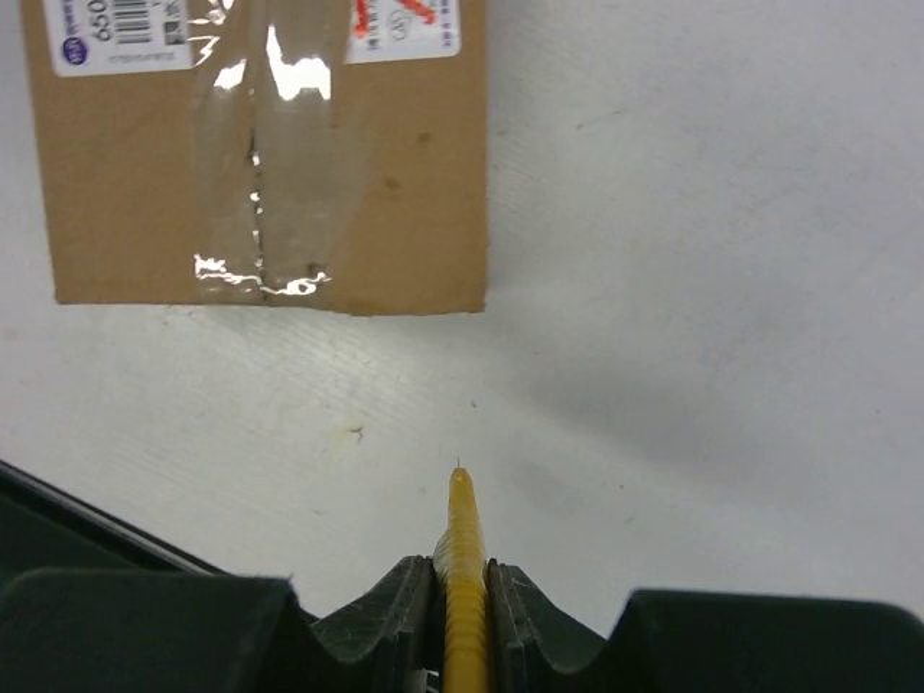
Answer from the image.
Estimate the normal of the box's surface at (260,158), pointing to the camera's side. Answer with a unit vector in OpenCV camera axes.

x=0.01, y=0.33, z=-0.94

